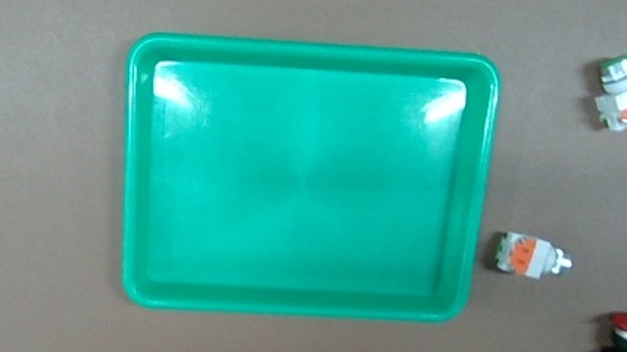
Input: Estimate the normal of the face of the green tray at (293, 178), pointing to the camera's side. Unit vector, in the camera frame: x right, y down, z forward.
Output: x=0.16, y=0.10, z=-0.98
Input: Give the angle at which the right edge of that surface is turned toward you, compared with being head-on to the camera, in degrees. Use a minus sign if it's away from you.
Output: -8
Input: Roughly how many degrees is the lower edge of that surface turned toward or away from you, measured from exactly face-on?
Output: away by 6°
